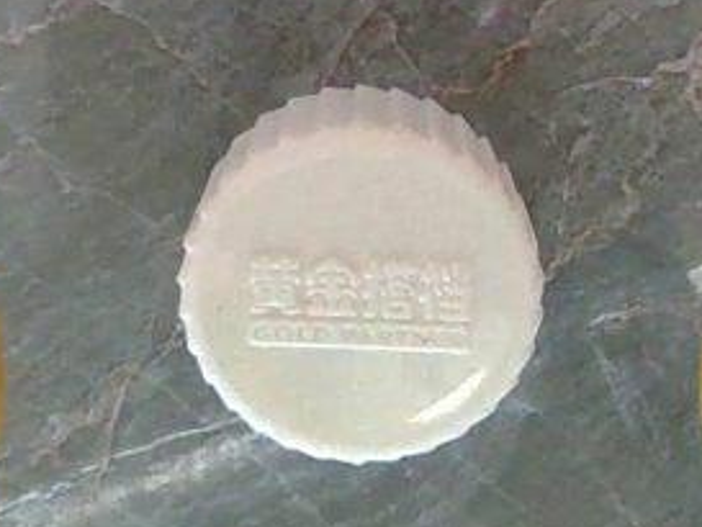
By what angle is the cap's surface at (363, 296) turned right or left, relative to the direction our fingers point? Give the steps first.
Normal (right, down, forward): (-0.01, 0.42, -0.91)
Fingers: (0.00, -0.68, 0.73)
Result: Left by 1 deg.
